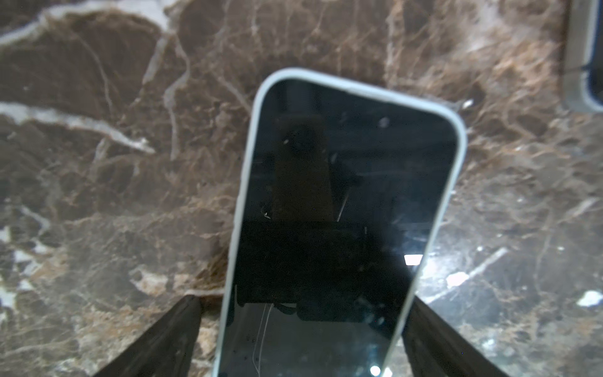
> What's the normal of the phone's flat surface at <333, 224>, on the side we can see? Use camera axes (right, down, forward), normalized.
x=0.01, y=0.20, z=-0.98
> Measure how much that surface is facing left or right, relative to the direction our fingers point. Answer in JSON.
{"direction": "left", "degrees": 1}
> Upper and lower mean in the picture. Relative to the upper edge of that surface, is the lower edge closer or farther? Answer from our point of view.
farther
